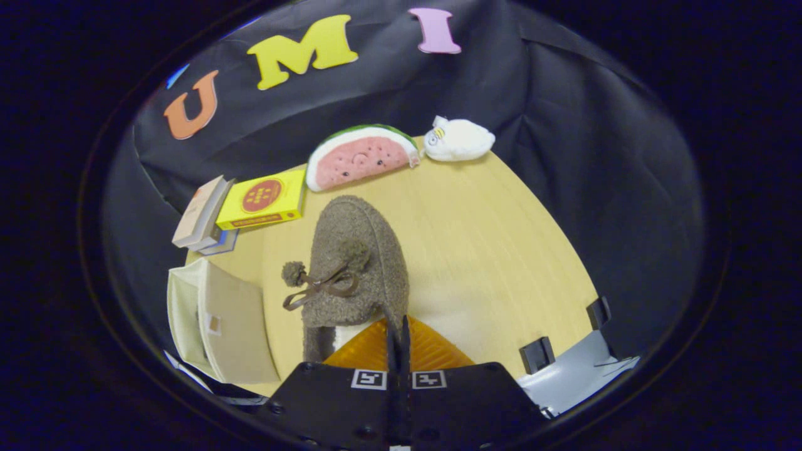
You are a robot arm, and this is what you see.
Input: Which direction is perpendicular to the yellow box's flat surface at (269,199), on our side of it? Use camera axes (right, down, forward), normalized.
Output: (0.09, -0.56, -0.83)
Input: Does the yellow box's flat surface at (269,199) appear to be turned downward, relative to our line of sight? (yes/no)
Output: No.
